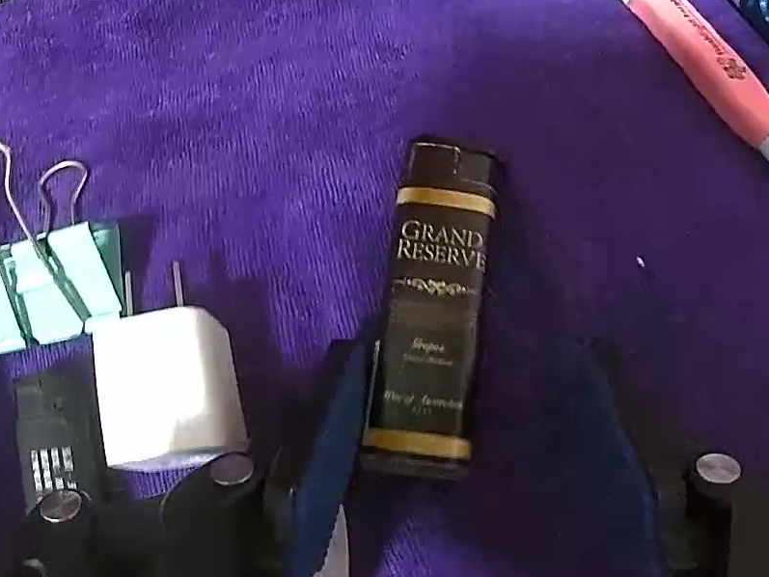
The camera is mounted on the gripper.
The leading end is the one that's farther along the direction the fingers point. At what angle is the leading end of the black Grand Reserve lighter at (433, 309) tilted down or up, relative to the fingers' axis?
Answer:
47 deg up
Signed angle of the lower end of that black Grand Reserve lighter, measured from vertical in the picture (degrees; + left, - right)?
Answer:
9
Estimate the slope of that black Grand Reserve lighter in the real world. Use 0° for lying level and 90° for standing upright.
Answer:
0 deg
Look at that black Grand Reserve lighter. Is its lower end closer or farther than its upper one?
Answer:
Closer
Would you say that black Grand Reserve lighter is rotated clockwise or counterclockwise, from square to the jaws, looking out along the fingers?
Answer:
Clockwise
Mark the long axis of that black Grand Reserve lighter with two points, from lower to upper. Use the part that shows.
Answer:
(408, 474) and (459, 142)
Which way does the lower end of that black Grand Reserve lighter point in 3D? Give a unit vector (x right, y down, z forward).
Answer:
(-0.18, 0.94, -0.30)
